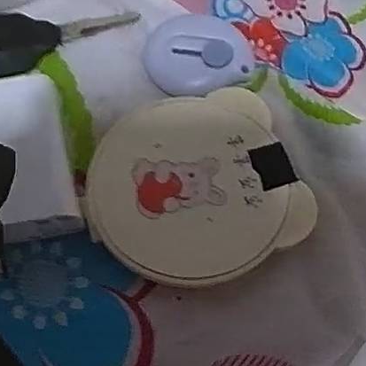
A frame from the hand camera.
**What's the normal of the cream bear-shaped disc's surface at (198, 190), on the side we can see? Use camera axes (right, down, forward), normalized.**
[0.03, -0.31, -0.95]

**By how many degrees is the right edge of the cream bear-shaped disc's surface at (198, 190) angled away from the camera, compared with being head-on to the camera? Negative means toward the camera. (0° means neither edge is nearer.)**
3

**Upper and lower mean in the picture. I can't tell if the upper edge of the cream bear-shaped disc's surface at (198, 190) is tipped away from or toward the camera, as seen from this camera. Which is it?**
away from the camera

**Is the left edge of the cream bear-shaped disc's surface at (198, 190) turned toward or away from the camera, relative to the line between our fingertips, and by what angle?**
2 deg toward the camera

